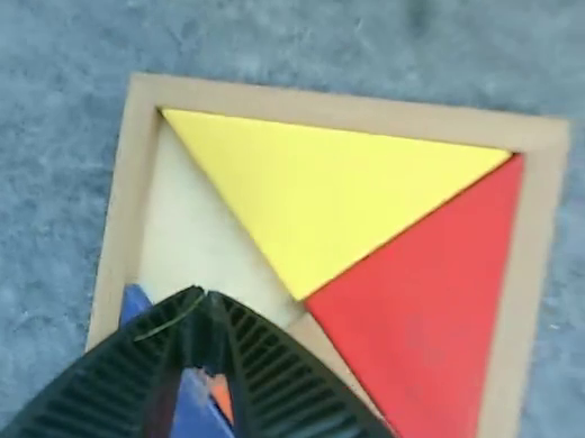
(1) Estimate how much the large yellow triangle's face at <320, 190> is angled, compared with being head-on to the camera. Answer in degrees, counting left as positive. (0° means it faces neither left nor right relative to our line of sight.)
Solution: 1
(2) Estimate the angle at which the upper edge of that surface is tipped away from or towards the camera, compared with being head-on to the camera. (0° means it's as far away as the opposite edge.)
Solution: Away from the camera by 5 deg.
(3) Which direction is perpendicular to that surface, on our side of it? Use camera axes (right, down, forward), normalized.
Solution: x=-0.08, y=-0.03, z=-1.00
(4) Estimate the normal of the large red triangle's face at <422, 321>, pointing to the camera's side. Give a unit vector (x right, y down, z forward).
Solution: x=-0.06, y=0.00, z=-1.00
